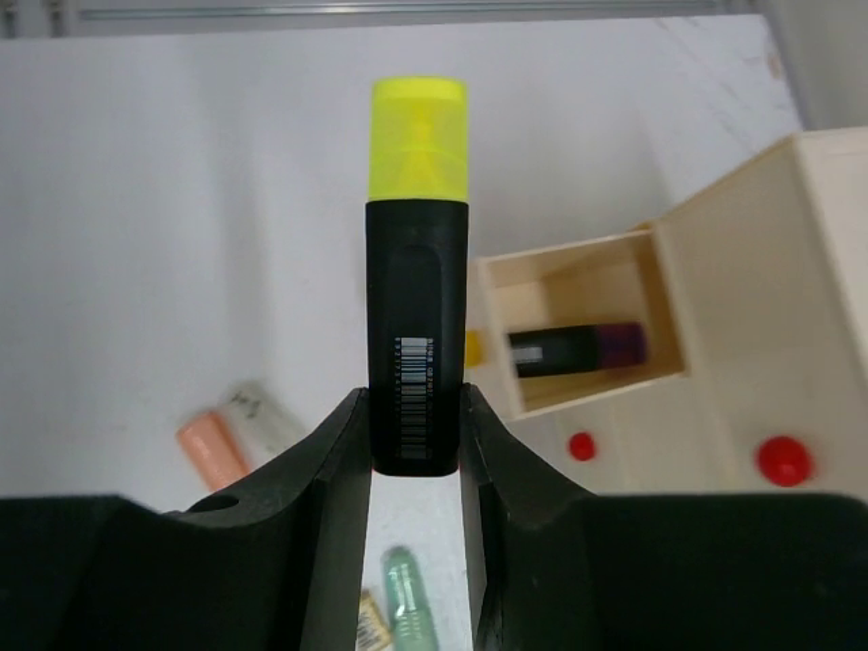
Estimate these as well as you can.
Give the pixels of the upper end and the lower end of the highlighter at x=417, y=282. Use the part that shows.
x=421, y=77 and x=414, y=475

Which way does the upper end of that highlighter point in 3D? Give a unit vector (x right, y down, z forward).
(0.02, -1.00, -0.04)

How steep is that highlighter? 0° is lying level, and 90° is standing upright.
14°

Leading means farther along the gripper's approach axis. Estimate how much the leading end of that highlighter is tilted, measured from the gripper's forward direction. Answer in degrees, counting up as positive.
43

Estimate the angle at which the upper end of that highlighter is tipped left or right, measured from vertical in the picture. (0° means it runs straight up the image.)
1° right

